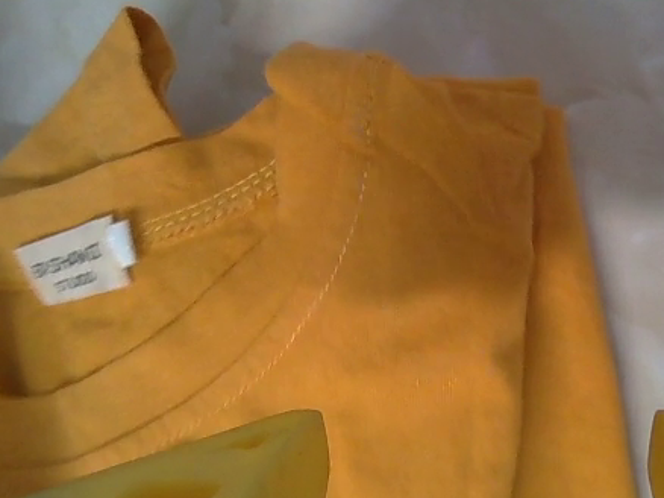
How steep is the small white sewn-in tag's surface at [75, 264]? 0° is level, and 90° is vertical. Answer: 11°
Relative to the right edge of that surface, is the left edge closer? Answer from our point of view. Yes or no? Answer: no
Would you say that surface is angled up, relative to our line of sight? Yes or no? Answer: no
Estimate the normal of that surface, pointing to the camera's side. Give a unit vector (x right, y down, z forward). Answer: x=-0.52, y=0.25, z=-0.82
